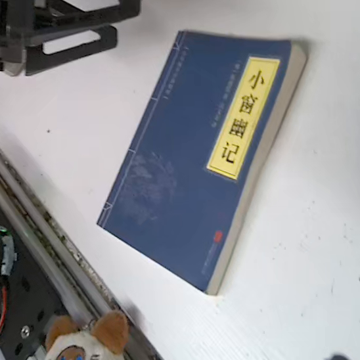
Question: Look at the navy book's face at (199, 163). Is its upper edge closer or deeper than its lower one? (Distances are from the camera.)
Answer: Deeper.

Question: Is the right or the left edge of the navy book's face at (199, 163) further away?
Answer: The left edge.

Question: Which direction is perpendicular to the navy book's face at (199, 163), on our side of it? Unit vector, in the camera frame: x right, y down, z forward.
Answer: x=-0.57, y=-0.28, z=-0.77

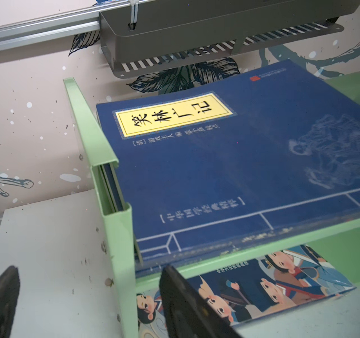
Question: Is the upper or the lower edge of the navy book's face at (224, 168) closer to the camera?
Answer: The lower edge.

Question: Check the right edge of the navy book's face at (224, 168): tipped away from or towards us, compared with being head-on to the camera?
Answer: Away from us.

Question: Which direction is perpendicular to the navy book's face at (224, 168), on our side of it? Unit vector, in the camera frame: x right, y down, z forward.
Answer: x=0.23, y=-0.62, z=-0.75

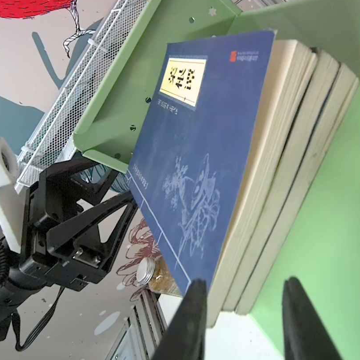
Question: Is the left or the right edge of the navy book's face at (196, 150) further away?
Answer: The left edge.

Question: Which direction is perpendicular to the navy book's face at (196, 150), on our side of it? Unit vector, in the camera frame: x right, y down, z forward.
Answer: x=-0.90, y=-0.17, z=-0.40

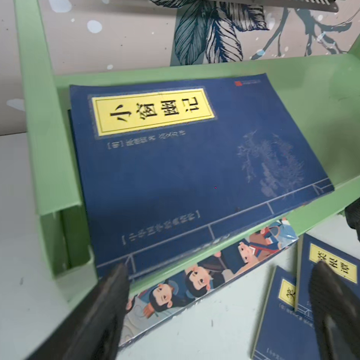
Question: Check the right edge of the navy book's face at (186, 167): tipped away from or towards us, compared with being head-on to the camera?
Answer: Away from us.

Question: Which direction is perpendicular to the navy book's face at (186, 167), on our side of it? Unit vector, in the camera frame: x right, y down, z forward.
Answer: x=0.20, y=-0.43, z=-0.88

